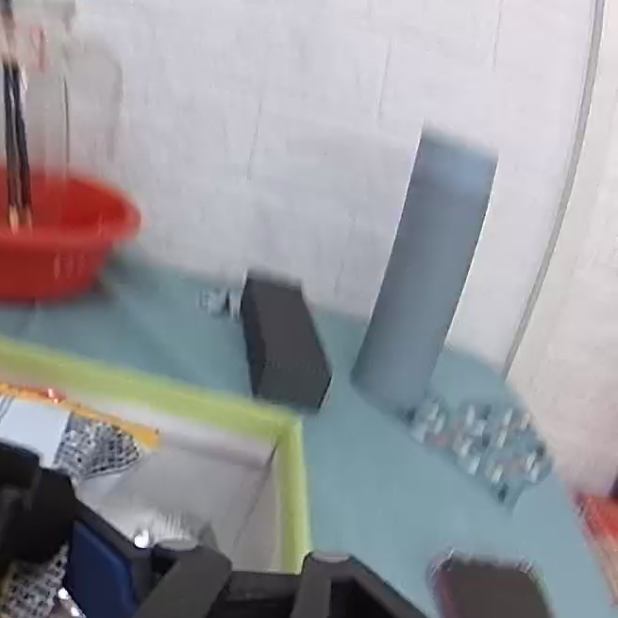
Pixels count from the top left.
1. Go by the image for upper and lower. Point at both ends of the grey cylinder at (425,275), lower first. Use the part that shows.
(382,407) and (456,140)
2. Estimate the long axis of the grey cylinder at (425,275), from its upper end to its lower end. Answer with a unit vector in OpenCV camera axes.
(-0.27, 0.91, 0.32)
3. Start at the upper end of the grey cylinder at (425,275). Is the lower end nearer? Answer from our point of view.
no
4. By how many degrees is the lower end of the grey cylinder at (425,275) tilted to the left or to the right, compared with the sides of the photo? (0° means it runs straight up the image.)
15° to the left
